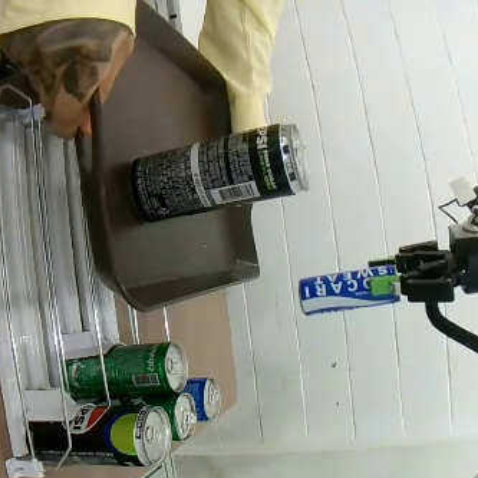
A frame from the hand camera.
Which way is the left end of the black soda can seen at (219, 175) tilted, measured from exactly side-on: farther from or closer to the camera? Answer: farther
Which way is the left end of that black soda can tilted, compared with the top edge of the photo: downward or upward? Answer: down
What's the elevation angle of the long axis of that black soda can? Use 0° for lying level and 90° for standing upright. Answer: 85 degrees
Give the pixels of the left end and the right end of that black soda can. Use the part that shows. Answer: (132, 195) and (306, 157)
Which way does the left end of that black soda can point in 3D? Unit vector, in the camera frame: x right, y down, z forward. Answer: x=-0.96, y=0.17, z=0.24
